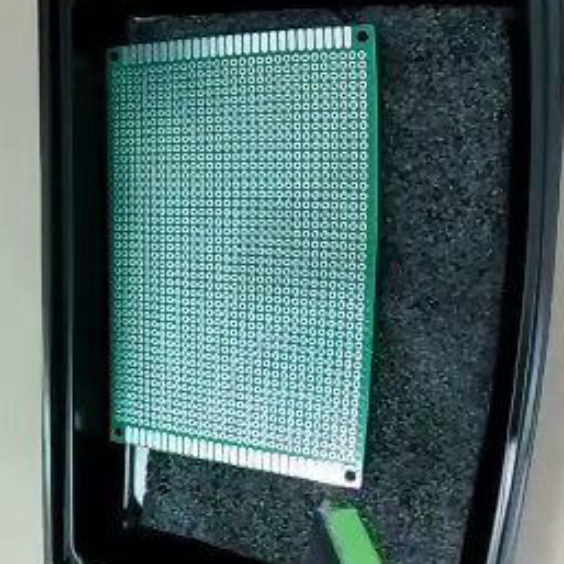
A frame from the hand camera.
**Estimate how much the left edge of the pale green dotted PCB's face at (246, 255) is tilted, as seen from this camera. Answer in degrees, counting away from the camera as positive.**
21

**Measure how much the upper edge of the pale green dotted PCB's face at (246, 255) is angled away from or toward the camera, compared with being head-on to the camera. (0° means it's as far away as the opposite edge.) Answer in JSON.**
{"direction": "toward", "degrees": 5}

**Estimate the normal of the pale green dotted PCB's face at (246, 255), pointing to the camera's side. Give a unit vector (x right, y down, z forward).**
[-0.32, 0.11, -0.94]

